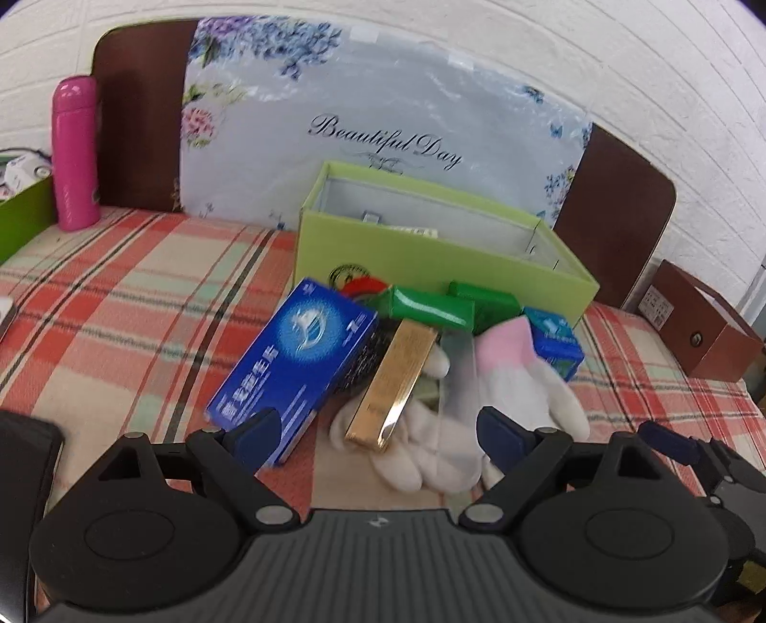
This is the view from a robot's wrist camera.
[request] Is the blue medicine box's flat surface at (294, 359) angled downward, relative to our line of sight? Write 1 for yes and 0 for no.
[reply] 0
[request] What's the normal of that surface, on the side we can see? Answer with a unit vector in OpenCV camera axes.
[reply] (-0.02, -0.46, -0.89)
